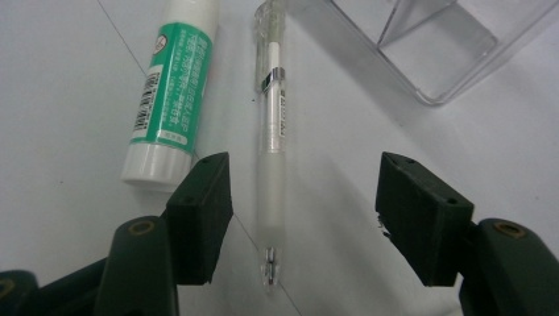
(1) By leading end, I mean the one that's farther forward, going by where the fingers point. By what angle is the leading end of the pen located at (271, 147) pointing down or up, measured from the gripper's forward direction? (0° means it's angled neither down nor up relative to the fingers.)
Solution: 60° up.
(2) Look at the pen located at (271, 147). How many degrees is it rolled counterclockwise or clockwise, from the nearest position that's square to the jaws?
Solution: 1° counterclockwise.
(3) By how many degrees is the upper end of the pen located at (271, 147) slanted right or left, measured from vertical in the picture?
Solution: 0°.
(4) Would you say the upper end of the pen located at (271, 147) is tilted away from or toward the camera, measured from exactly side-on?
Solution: Away from the camera.
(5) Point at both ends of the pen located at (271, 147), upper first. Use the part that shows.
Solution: (270, 0) and (272, 290)
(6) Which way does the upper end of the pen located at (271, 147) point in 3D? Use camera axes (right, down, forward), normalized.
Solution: x=-0.01, y=-0.98, z=0.20
